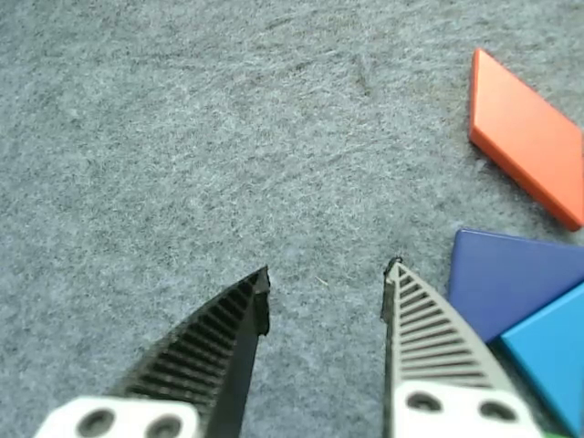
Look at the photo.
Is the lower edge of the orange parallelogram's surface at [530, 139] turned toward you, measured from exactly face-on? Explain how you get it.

Normal (right, down, forward): [-0.19, -0.26, -0.95]
Result: Yes.

